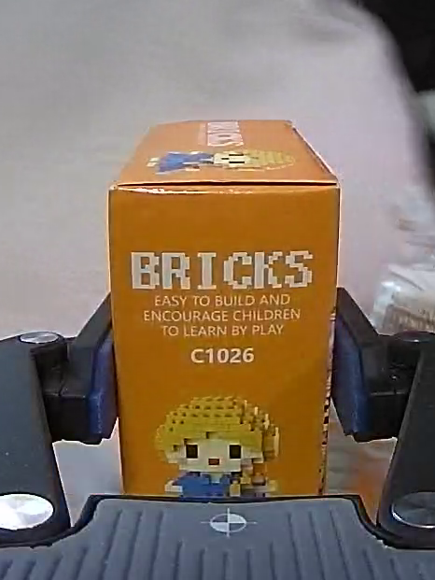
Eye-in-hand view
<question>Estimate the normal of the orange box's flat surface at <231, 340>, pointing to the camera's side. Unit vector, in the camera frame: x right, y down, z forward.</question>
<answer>[0.00, 0.34, -0.94]</answer>
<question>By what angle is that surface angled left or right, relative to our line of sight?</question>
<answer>right by 2 degrees</answer>
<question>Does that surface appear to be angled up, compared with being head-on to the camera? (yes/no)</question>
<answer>no</answer>
